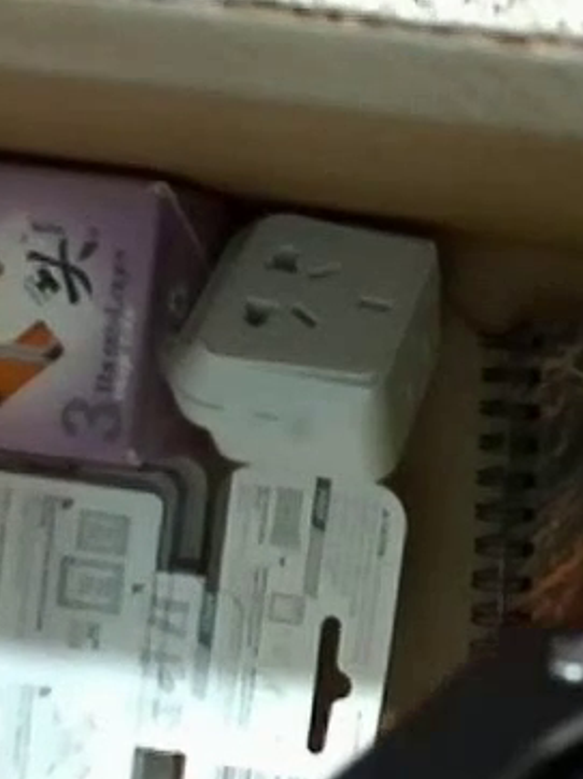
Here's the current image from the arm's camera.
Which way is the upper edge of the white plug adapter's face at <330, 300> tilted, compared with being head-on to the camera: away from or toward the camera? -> Away.
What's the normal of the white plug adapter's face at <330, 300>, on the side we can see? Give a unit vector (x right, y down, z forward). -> [-0.06, -0.63, -0.78]
